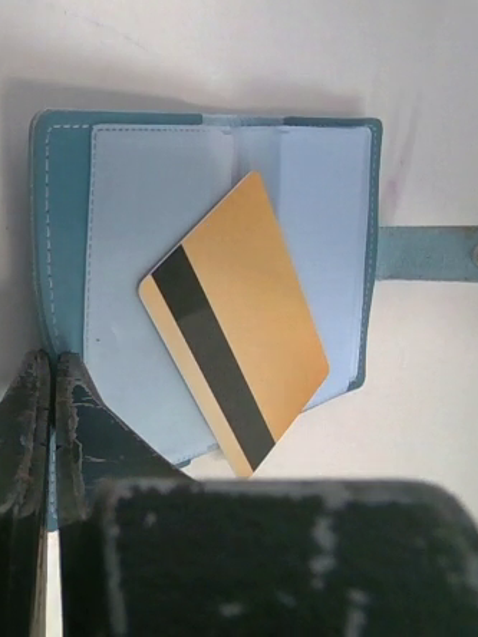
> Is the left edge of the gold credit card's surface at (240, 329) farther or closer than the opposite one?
Closer.
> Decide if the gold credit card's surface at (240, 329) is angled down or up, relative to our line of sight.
Down.
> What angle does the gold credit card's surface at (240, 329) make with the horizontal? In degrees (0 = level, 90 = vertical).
3 degrees.
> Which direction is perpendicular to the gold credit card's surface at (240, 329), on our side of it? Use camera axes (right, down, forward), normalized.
x=0.76, y=0.18, z=-0.62
